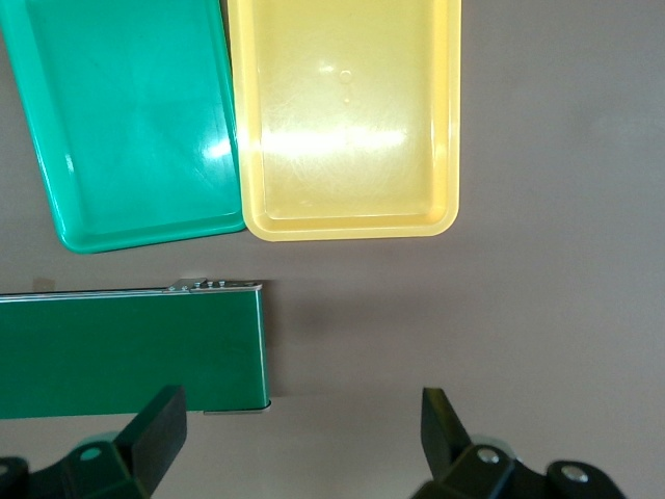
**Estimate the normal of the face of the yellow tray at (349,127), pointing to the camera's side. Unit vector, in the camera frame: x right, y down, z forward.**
(-0.01, 0.17, -0.99)

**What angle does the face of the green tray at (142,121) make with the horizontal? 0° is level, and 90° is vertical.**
0°.

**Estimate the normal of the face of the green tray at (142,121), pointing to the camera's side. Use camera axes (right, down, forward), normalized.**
(-0.01, 0.16, -0.99)

